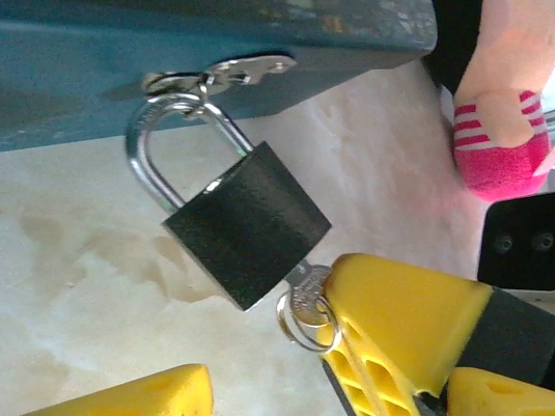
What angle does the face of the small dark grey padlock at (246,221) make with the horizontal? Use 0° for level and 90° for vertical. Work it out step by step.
Normal (right, down, forward): x=0.26, y=-0.02, z=-0.97
Up: x=0.69, y=-0.17, z=-0.71
Result: 30 deg
